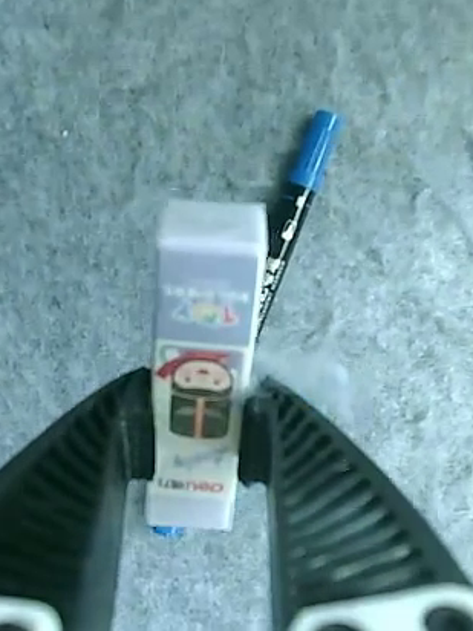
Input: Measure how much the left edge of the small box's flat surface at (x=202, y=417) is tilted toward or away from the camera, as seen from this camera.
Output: 0°
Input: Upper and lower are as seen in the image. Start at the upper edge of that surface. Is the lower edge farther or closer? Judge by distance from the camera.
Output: farther
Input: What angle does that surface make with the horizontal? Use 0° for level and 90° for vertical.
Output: 27°
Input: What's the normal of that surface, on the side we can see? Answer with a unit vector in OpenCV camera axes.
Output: [0.04, 0.56, -0.83]
